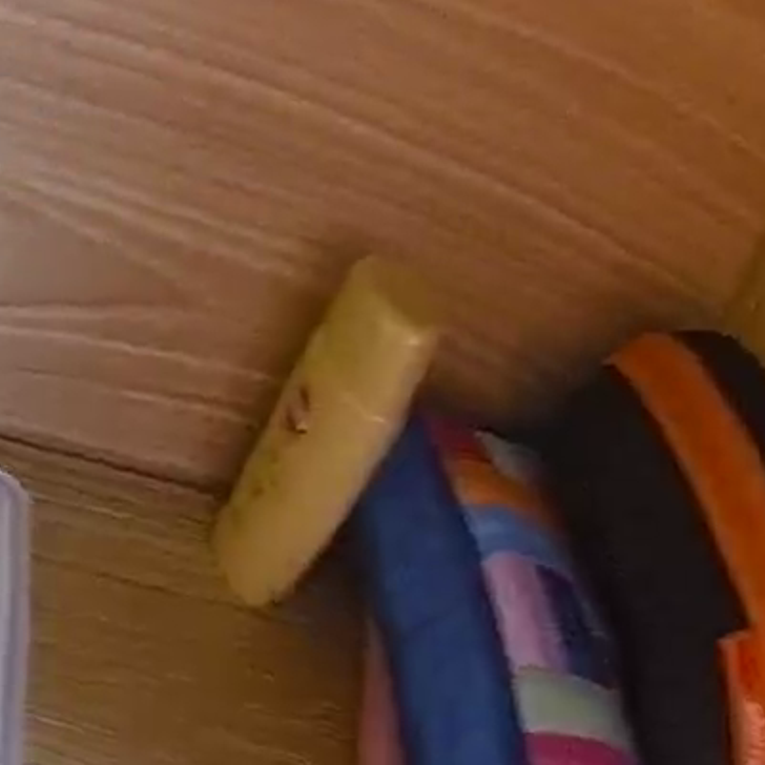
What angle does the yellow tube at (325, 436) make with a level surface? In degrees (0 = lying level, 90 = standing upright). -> 87°
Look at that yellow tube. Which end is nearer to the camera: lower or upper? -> Upper
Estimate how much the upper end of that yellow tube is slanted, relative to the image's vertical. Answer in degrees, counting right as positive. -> 28
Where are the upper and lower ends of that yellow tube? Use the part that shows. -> (406, 268) and (233, 598)
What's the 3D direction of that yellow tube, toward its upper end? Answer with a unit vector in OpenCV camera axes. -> [0.46, -0.79, -0.40]
